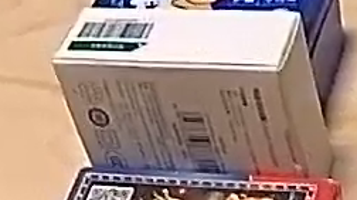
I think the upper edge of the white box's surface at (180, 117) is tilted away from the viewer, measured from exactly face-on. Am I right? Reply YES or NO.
NO
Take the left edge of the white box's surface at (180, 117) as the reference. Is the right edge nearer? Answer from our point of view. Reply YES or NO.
YES
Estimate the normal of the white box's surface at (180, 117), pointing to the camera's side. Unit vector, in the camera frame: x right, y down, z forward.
[-0.34, 0.62, -0.71]
